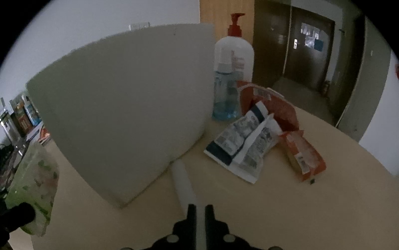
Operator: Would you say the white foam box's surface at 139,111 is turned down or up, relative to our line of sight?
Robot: down
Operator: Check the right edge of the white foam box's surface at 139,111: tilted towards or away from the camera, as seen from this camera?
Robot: away
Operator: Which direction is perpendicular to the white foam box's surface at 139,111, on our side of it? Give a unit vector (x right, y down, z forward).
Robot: (0.76, 0.36, -0.54)
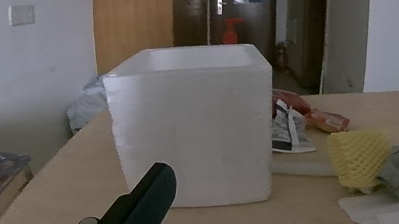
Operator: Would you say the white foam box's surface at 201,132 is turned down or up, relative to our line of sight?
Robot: down
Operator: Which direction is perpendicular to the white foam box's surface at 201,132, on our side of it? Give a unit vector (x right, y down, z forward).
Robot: (-0.07, 0.37, -0.93)
